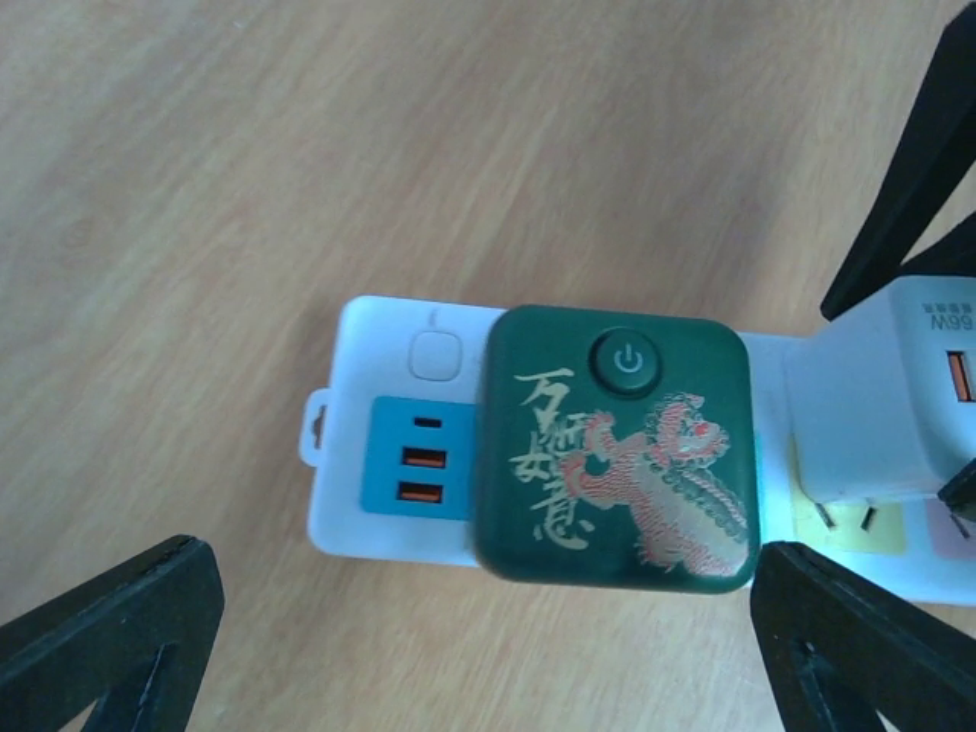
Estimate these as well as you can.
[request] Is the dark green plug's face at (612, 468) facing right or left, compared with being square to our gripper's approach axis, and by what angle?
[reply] Right by 5 degrees
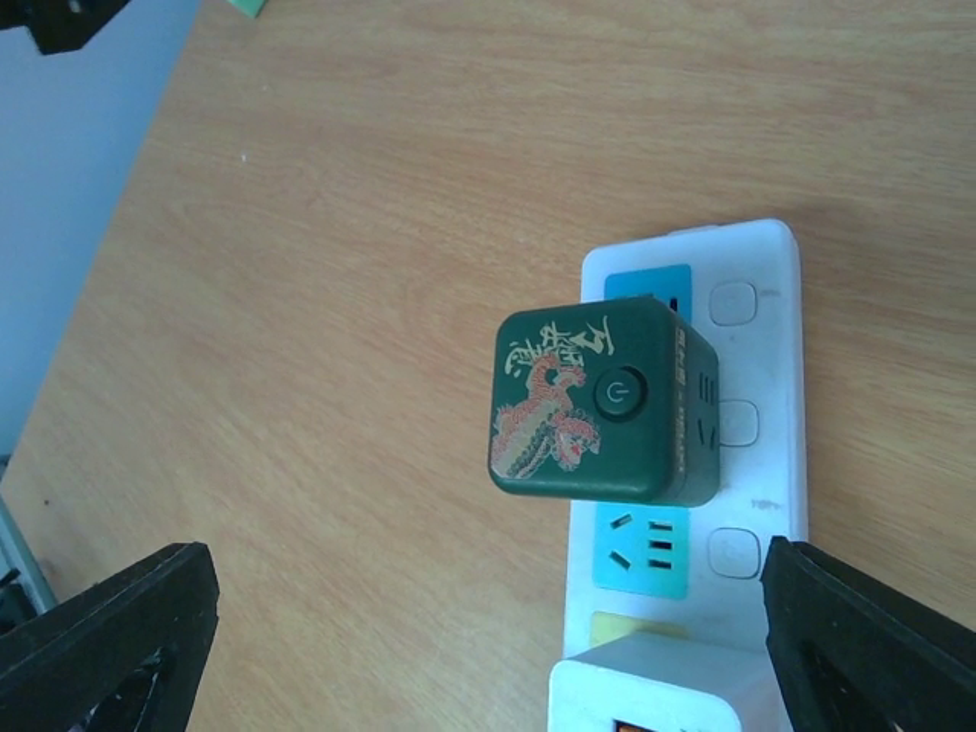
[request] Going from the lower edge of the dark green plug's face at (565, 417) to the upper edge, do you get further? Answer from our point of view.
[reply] Yes
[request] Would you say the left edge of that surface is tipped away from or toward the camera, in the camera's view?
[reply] Away
